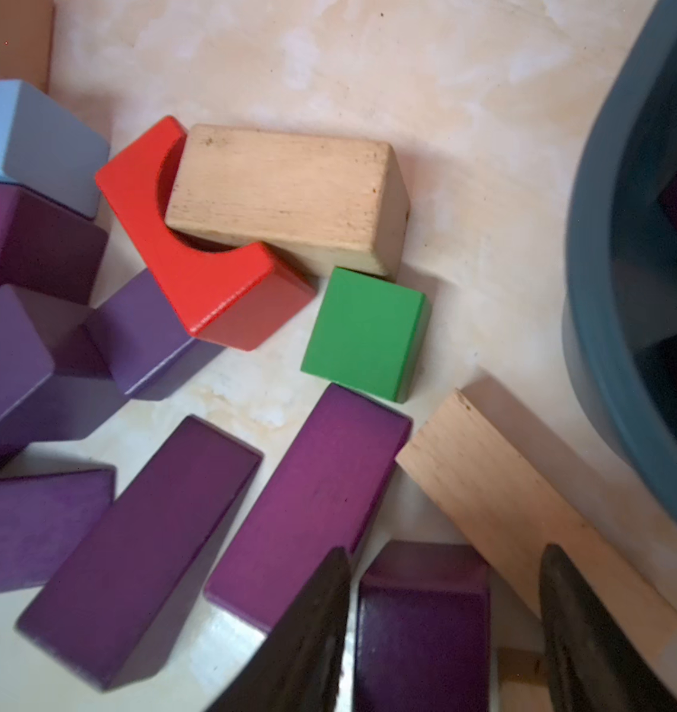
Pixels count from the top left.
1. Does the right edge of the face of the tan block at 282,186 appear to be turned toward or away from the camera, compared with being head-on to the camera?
toward
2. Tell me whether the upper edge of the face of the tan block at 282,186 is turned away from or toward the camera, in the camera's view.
away
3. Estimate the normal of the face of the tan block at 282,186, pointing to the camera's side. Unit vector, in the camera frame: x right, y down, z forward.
(-0.33, -0.13, -0.93)
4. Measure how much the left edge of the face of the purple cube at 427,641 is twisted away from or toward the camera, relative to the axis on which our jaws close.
1° away
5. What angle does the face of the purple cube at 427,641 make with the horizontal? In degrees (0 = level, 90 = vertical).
3°
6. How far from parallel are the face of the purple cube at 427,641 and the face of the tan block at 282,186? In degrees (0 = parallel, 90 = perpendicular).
4°
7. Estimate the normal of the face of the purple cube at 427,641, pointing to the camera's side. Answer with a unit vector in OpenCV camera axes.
(-0.27, -0.16, -0.95)
